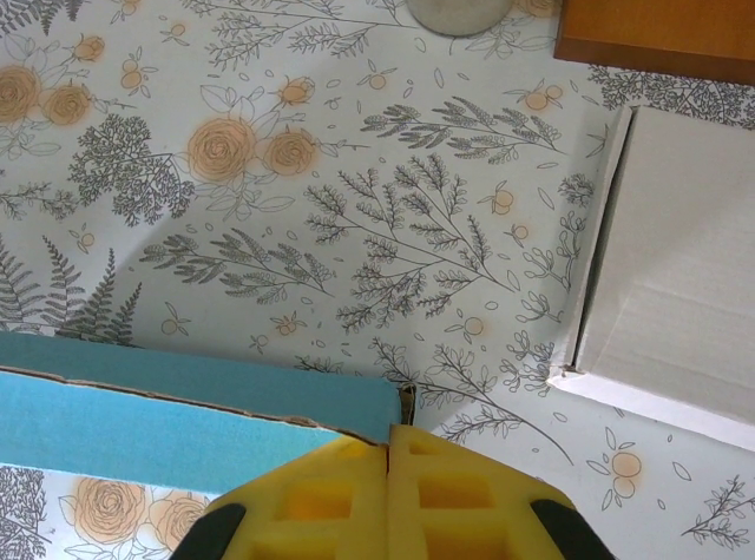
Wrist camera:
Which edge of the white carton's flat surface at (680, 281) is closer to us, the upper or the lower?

The lower edge

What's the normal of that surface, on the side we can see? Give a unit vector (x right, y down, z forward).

x=-0.10, y=-0.19, z=-0.98

